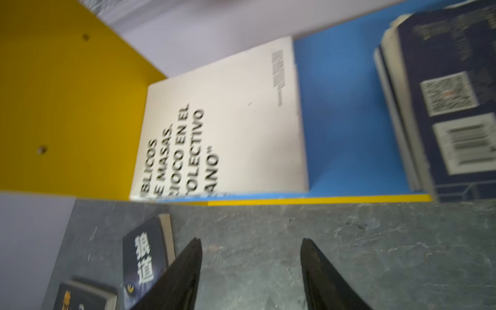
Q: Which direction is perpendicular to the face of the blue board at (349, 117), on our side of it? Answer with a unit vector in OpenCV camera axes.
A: x=-0.40, y=-0.27, z=-0.87
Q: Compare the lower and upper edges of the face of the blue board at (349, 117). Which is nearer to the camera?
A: Lower.
